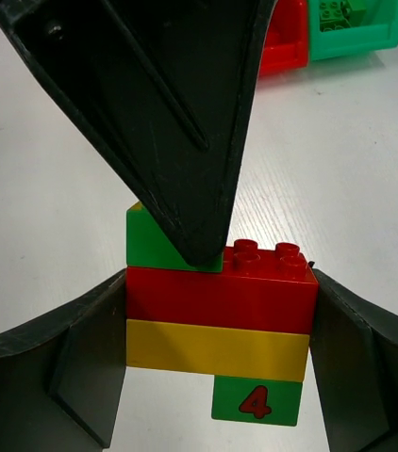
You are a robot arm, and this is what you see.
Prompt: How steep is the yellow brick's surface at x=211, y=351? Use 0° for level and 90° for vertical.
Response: 36°

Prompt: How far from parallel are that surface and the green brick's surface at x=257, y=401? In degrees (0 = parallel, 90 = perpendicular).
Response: 2°

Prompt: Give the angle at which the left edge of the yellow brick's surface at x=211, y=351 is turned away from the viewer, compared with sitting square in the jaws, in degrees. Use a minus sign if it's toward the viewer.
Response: 4

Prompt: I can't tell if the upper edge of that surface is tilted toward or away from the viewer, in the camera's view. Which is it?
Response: toward

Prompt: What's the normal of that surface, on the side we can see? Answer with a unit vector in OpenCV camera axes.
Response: (-0.15, 0.20, -0.97)

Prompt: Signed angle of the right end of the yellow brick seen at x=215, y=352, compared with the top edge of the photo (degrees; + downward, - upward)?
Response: 6

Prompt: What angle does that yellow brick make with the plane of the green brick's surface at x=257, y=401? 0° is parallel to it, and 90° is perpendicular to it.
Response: 2°

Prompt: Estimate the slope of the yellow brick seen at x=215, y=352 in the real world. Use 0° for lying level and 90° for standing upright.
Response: 4°

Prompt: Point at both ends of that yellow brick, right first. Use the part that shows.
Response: x=308, y=361 and x=124, y=341

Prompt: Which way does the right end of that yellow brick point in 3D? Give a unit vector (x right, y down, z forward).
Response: (0.99, 0.08, -0.14)

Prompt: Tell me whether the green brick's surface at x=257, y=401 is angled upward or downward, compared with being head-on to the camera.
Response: down

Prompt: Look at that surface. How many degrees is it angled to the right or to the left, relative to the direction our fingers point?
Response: 3° left

